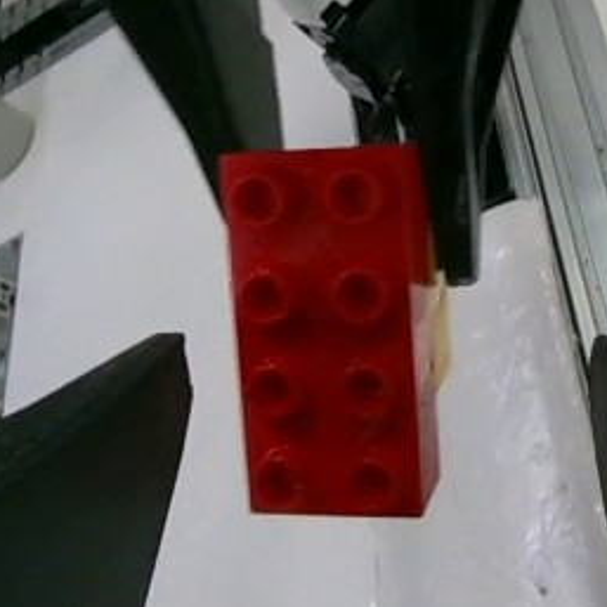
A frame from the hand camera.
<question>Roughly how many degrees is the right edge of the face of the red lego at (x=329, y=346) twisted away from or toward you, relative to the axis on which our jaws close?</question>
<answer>7° toward</answer>
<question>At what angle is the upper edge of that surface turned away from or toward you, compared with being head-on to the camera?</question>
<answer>11° toward</answer>
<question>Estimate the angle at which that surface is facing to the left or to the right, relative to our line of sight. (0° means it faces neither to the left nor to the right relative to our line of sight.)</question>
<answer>13° left</answer>
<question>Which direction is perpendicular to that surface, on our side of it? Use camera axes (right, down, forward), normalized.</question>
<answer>(-0.25, 0.14, -0.96)</answer>
